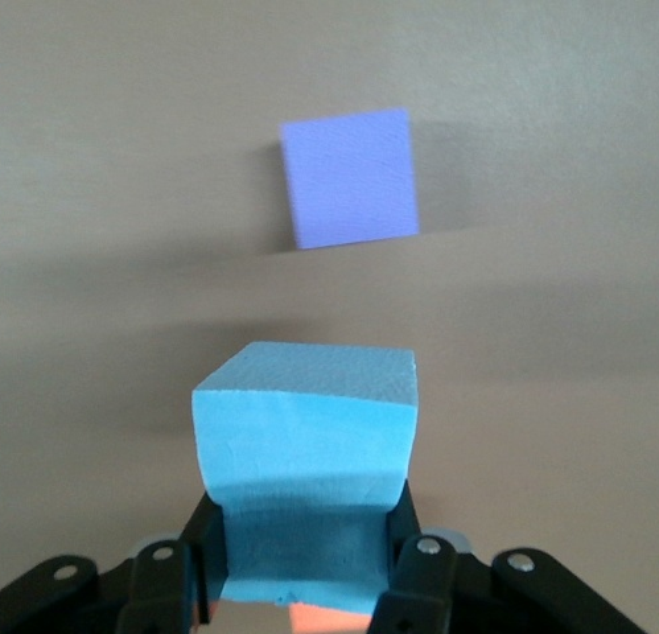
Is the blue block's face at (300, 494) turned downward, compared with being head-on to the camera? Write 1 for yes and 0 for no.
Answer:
1
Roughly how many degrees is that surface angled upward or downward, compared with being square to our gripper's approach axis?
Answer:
3° downward
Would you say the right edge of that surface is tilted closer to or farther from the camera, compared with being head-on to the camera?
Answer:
closer to the camera
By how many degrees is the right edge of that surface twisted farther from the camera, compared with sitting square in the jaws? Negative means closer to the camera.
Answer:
-7
